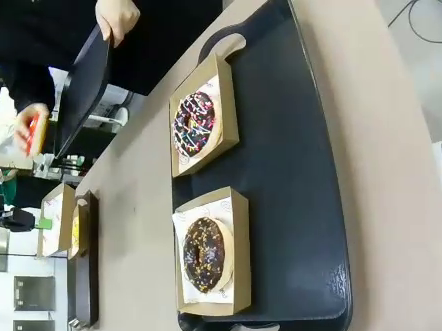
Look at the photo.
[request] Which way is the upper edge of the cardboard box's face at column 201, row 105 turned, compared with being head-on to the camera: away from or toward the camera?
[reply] away from the camera
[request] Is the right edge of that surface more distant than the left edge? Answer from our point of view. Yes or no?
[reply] no
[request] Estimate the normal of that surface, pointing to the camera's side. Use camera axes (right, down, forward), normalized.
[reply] (-0.75, -0.19, -0.63)
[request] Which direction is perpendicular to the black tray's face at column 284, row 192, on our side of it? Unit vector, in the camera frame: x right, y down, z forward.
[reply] (-0.80, -0.18, -0.57)
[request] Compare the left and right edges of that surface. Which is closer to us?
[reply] the right edge
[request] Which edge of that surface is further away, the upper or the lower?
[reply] the upper edge
